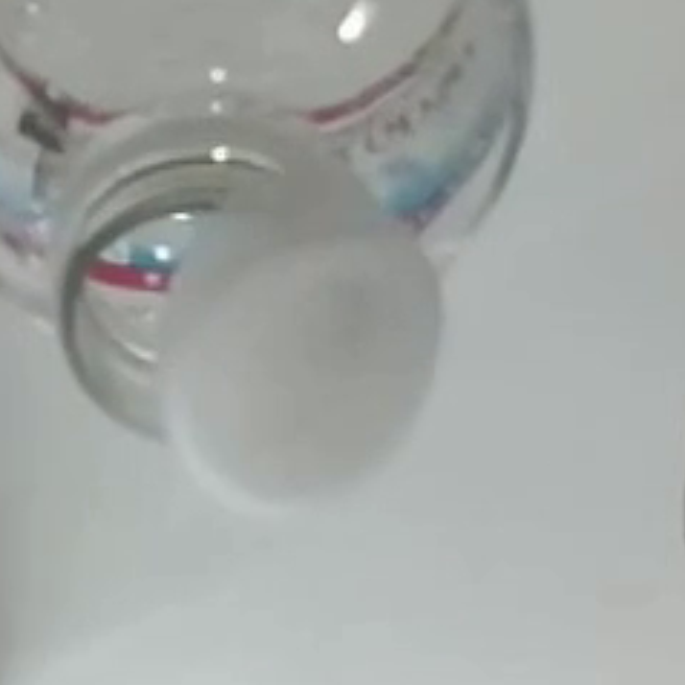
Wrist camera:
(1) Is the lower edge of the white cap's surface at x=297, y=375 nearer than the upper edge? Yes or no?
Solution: no
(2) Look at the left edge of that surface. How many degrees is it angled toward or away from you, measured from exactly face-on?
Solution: 15° toward
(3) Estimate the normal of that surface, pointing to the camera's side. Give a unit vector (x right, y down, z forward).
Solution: (0.26, 0.37, -0.89)
